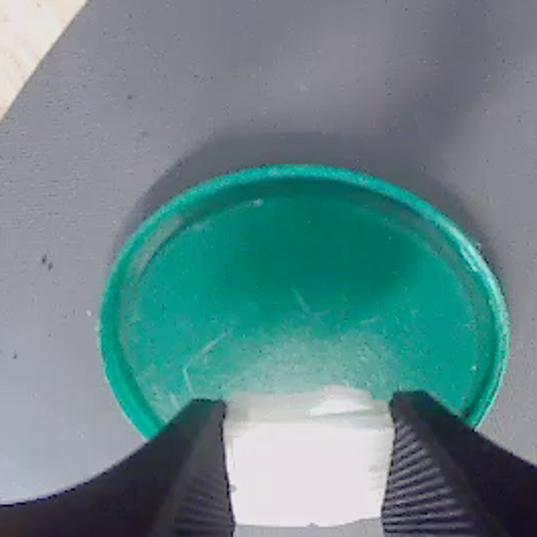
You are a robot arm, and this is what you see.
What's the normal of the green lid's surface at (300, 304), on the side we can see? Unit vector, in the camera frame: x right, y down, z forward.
[-0.06, 0.32, -0.95]
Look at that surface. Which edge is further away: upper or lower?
The lower edge.
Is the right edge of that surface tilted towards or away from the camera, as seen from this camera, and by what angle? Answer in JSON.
{"direction": "none", "degrees": 0}
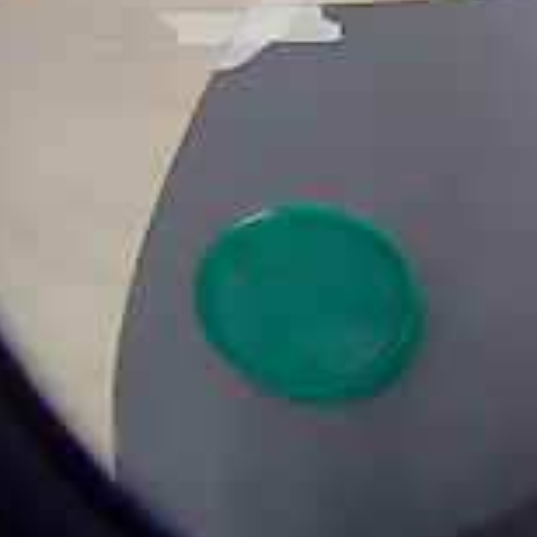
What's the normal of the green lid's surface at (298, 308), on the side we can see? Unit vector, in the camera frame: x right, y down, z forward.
[-0.40, -0.65, -0.65]
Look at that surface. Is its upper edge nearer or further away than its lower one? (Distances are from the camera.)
Further away.
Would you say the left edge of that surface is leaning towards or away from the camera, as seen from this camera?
Away.
